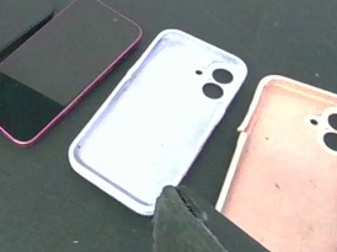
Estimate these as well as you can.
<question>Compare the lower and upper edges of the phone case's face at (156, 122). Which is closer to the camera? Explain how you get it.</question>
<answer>Normal (right, down, forward): [0.14, -0.47, -0.87]
Result: Lower.</answer>
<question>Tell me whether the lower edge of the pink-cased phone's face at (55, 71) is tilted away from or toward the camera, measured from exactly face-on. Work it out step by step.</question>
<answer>Normal (right, down, forward): [0.12, -0.45, -0.88]
Result: Toward.</answer>
